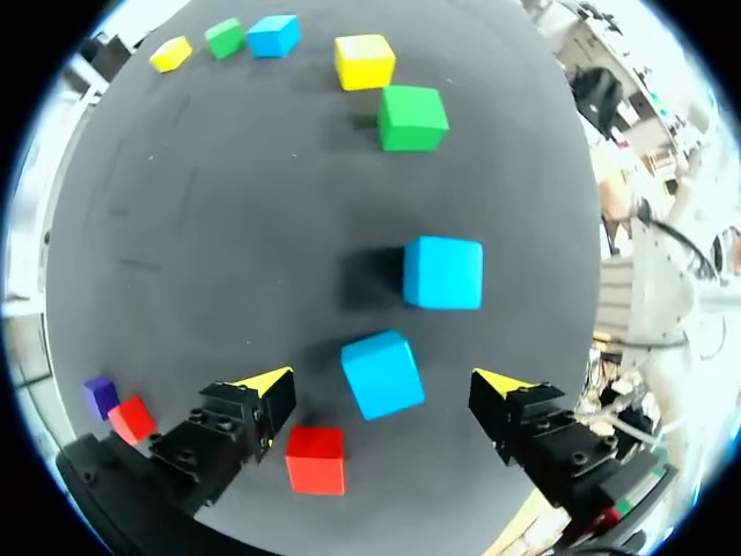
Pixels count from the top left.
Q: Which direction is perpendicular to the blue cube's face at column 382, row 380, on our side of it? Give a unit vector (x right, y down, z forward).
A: x=0.06, y=-0.01, z=-1.00
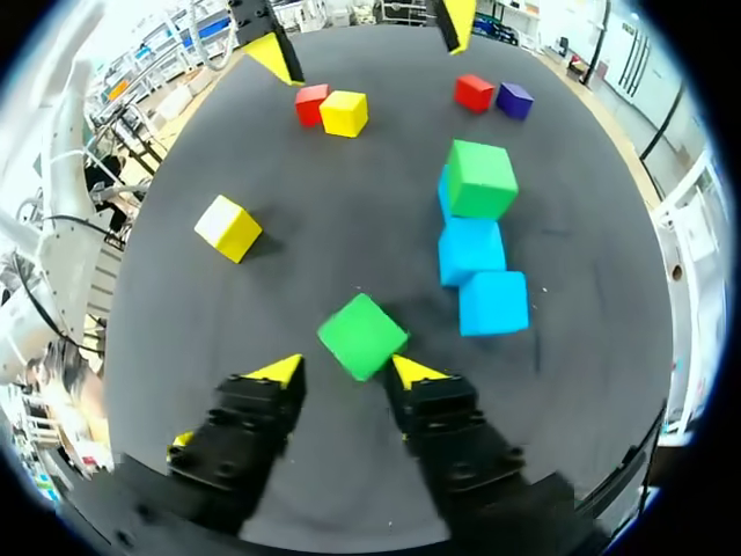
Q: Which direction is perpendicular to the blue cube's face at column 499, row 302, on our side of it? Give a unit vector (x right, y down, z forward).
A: x=-0.03, y=-0.30, z=-0.95
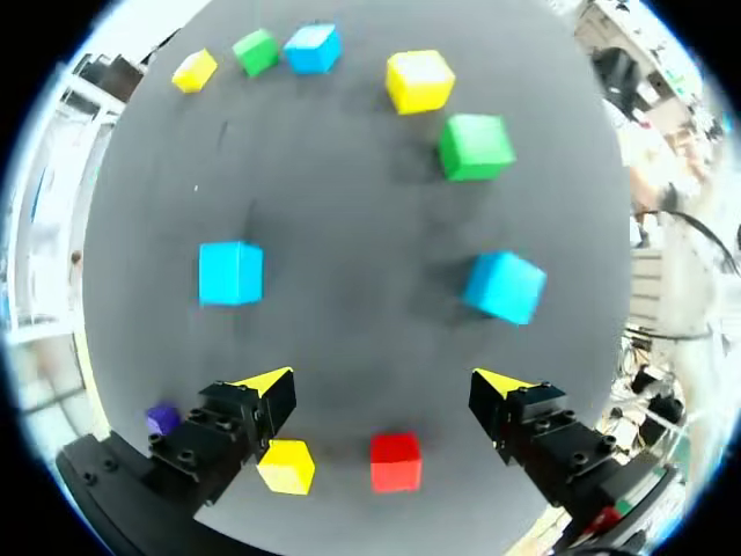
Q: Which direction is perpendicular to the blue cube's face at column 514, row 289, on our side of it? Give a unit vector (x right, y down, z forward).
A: x=-0.06, y=0.05, z=-1.00
